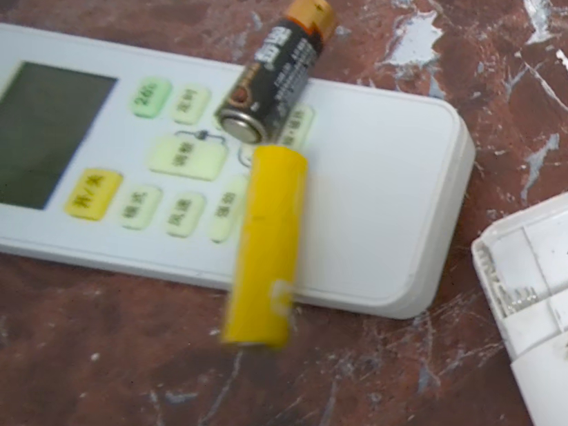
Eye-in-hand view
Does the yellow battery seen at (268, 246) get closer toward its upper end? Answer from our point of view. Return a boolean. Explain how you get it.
Ends: upper (280, 145); lower (255, 347)
Axis, lower to upper (right, down, forward): [0.14, -0.95, 0.27]
Result: false

